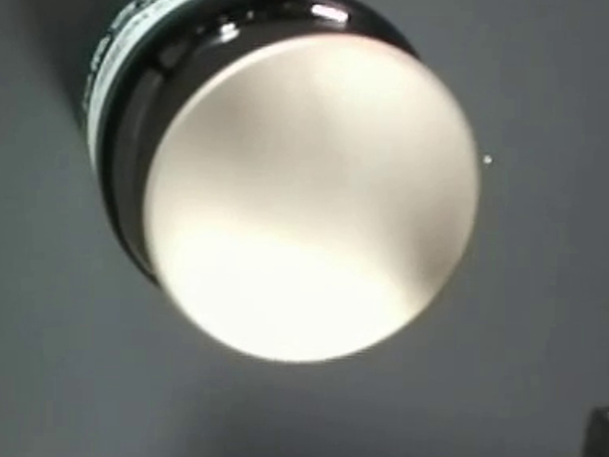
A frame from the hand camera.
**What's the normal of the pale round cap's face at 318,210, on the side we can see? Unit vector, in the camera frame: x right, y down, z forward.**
[0.19, 0.28, -0.94]

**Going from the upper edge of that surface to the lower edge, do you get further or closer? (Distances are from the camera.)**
further

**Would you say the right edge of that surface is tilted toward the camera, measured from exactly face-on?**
no

